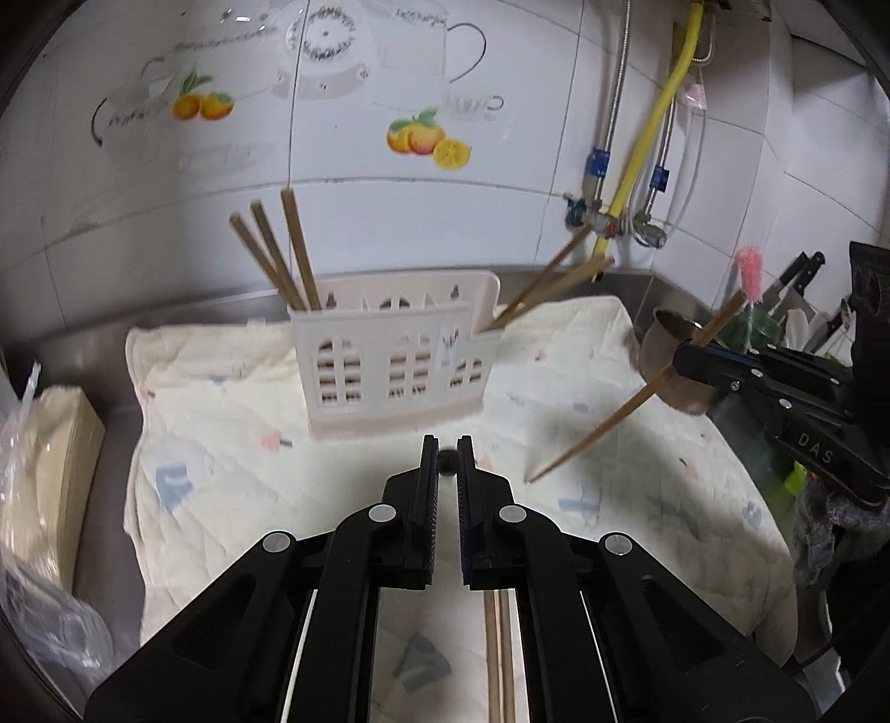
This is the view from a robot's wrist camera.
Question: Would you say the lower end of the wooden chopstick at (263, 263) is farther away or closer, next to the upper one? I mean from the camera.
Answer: Farther away.

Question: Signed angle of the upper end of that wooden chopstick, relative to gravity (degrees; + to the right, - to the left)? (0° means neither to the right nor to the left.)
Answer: -25

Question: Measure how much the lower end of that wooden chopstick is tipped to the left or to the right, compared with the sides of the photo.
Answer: Right by 34°.

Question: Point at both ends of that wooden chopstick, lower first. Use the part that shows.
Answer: (297, 312) and (232, 214)

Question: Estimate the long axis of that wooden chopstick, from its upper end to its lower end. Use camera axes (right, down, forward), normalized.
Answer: [0.16, 0.52, 0.84]

